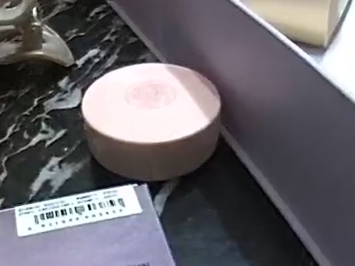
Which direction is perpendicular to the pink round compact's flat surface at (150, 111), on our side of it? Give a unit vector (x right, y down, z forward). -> (-0.02, -0.77, -0.64)
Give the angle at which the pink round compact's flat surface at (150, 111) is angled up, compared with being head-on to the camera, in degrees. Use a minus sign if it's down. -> 53
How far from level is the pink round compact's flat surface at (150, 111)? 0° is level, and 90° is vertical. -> 1 degree.
